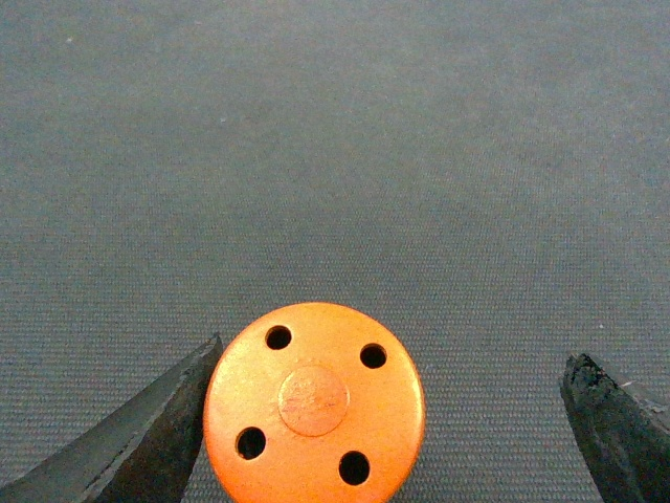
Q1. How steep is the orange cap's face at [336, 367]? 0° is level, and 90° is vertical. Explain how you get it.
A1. Normal (right, down, forward): x=-0.04, y=-0.56, z=-0.83
Up: x=-0.01, y=-0.63, z=-0.77
Result: 6 deg

